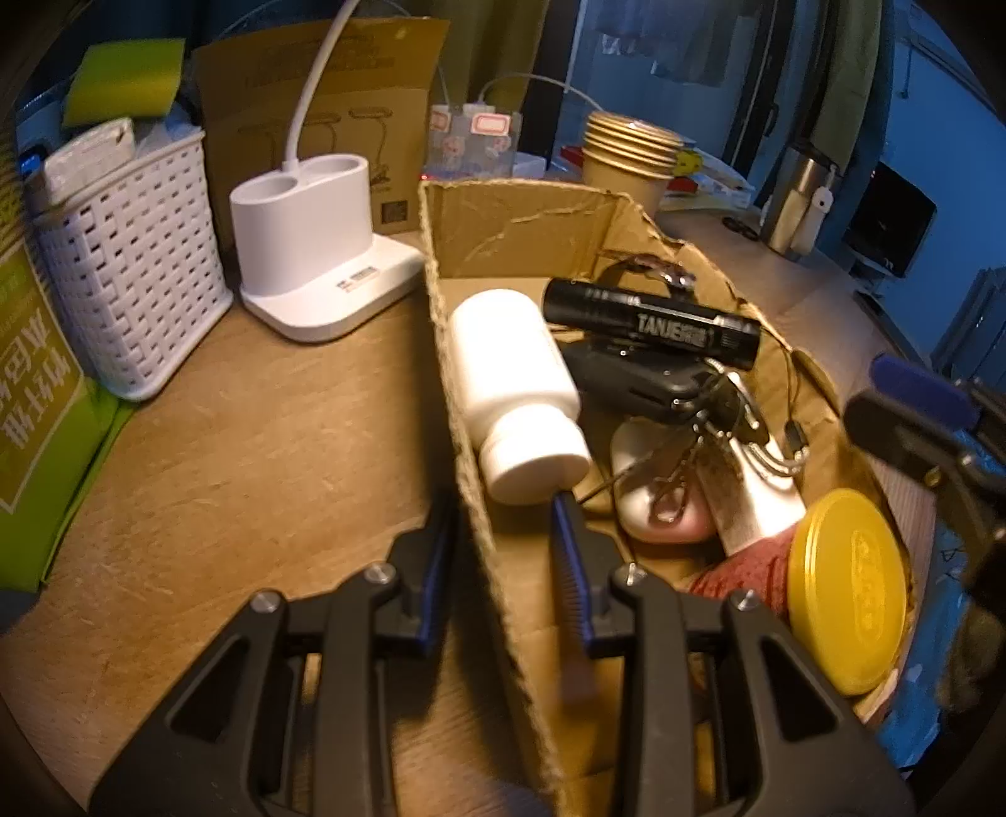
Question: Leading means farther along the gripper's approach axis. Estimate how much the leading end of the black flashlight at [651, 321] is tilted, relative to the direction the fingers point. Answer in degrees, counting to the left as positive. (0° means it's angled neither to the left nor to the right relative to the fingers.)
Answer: 57

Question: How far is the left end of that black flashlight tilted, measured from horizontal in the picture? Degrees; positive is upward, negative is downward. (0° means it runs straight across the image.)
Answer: 12

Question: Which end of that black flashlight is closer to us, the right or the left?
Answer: The right end

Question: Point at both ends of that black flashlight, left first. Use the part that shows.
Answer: [542, 301] and [758, 348]

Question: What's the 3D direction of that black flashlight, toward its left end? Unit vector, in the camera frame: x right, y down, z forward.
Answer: (-0.84, -0.27, 0.48)

